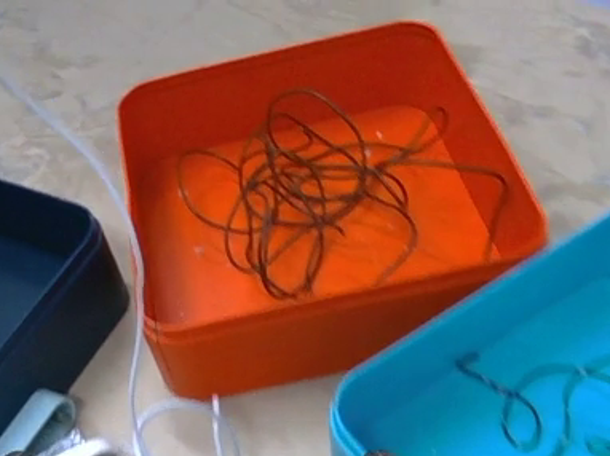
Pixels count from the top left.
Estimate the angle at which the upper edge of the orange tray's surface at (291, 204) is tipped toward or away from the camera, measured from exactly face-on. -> 45° away
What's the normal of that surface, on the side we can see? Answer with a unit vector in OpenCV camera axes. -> [-0.06, -0.69, -0.72]
